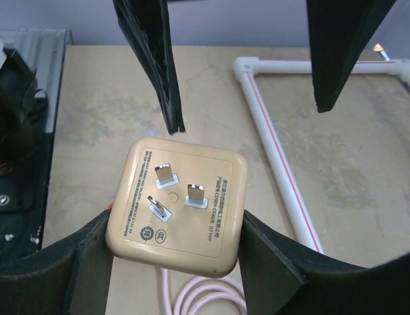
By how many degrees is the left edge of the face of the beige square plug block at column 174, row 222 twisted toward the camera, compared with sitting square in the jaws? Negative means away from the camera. -3
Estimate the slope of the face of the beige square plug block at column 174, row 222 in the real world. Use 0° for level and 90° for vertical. 13 degrees.
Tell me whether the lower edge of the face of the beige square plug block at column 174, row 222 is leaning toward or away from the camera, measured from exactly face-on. Toward the camera.
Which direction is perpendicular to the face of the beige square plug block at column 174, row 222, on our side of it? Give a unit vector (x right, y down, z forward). (0.04, -0.42, -0.91)
